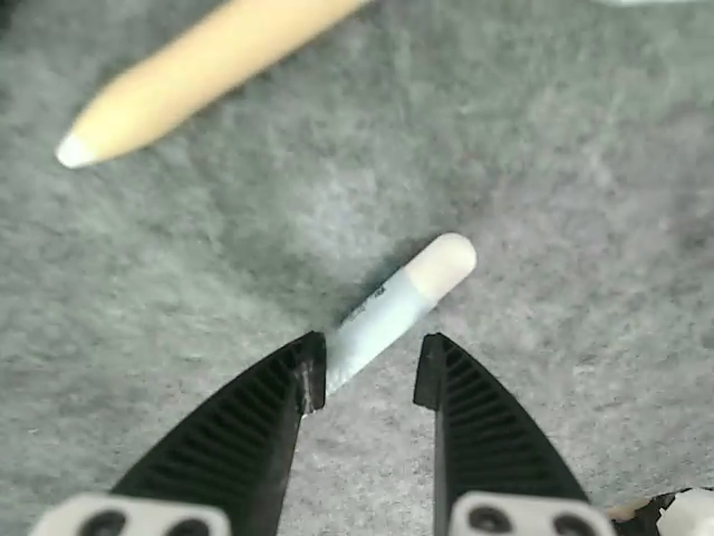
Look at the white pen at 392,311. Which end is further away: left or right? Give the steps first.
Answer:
Ends: right 471,243; left 313,380
Axis, left to right (right, down, forward): [0.70, -0.65, -0.28]
Result: The left end.
